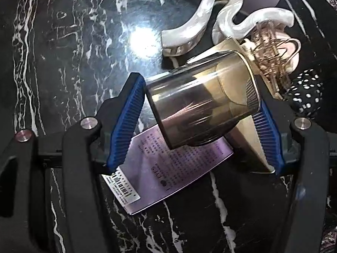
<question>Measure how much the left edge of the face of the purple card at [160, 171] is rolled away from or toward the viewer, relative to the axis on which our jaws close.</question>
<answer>toward by 9°</answer>
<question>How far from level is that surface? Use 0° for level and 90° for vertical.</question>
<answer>1°</answer>
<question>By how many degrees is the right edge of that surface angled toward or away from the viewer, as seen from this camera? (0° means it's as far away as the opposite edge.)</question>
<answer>away by 2°</answer>
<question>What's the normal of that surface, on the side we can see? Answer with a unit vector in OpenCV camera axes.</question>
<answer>x=0.06, y=-0.14, z=-0.99</answer>
